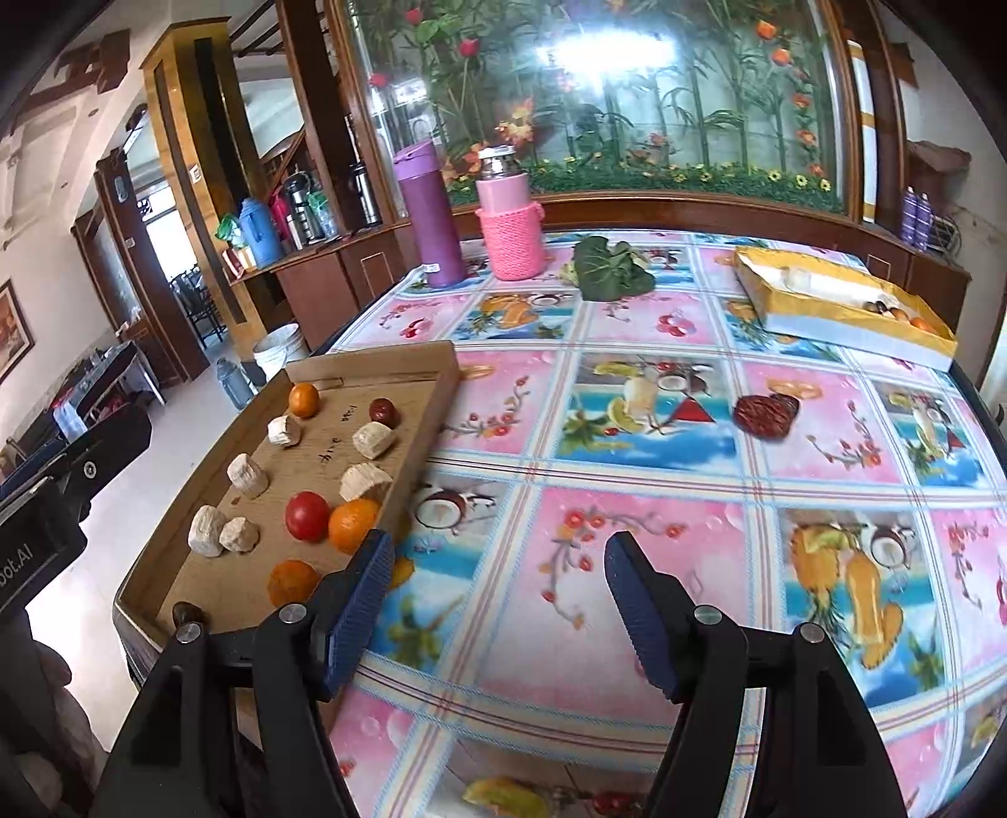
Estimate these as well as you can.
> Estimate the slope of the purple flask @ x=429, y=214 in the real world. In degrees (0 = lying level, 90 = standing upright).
87 degrees
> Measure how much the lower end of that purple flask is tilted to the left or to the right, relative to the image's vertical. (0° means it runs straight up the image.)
17 degrees right
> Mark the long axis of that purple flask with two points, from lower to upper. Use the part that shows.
x=452, y=285 and x=407, y=144
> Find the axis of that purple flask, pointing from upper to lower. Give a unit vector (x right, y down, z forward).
x=0.22, y=0.77, z=0.60
